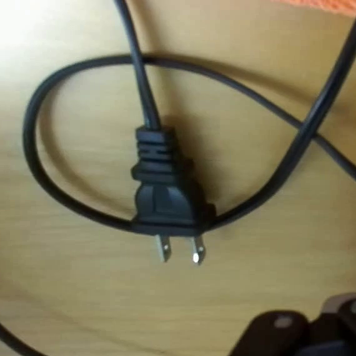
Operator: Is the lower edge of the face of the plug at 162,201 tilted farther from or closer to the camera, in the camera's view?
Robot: farther
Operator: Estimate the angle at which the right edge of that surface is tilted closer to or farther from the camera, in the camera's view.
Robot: 22 degrees closer
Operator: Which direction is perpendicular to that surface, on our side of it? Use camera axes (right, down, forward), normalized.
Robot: x=-0.31, y=0.41, z=-0.86
